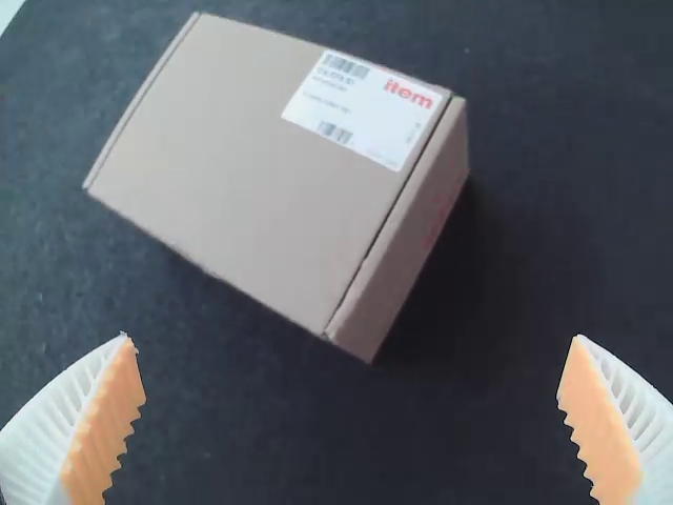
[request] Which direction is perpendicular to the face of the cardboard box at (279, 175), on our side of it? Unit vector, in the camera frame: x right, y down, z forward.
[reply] (-0.24, -0.27, -0.93)
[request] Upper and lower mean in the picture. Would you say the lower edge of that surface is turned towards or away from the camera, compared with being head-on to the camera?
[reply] towards
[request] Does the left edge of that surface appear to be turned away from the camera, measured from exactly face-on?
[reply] yes
